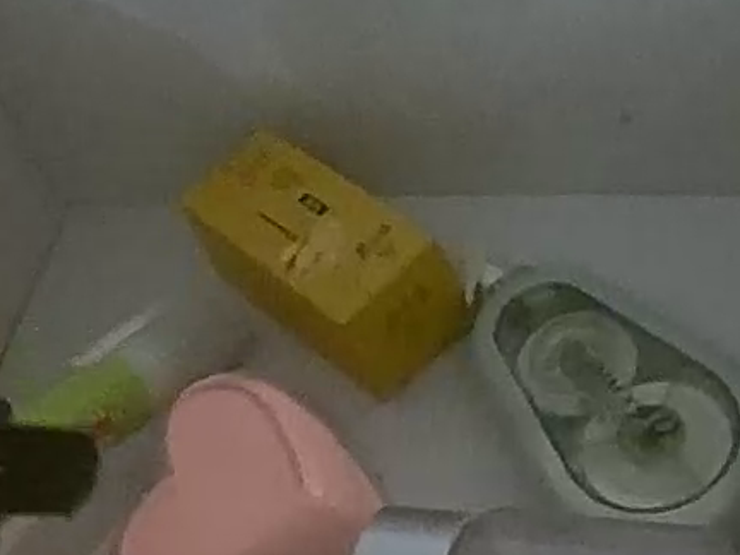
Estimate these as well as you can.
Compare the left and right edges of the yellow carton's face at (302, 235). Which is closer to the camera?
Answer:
the right edge
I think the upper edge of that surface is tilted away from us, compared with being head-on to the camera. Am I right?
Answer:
yes
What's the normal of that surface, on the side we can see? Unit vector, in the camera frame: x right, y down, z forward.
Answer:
[-0.34, -0.58, -0.74]
